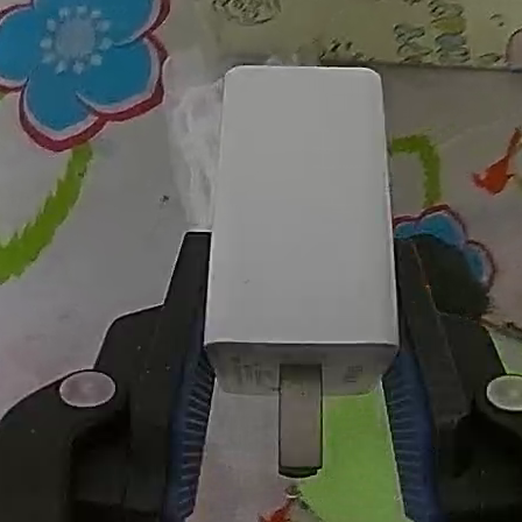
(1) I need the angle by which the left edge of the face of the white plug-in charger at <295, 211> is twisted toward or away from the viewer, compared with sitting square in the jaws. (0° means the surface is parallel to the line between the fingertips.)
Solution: Away by 1°.
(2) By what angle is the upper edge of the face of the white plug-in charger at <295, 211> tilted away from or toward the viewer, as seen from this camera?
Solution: Away by 27°.
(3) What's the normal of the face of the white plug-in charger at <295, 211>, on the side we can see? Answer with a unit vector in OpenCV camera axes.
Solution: (-0.03, -0.39, -0.92)
